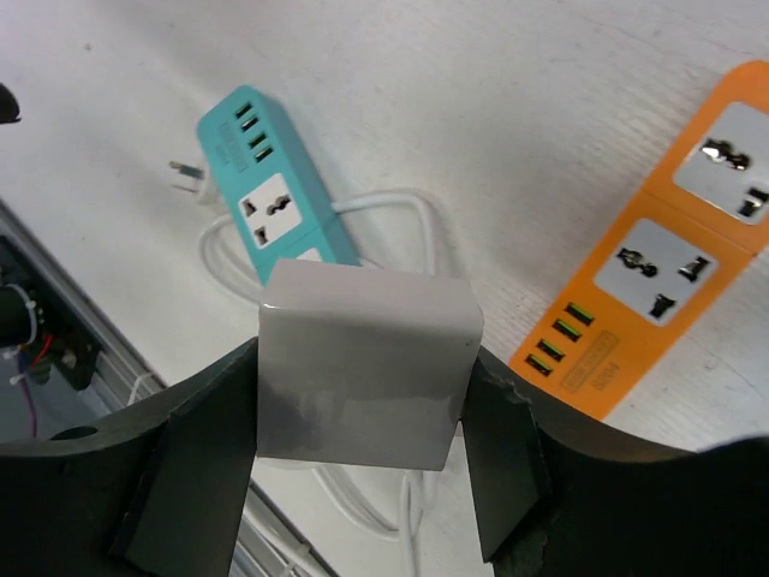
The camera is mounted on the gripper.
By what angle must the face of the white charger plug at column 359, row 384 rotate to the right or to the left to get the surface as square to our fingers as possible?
Turn it left by 2°
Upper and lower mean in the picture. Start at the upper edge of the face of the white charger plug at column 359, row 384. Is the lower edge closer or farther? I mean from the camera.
Farther
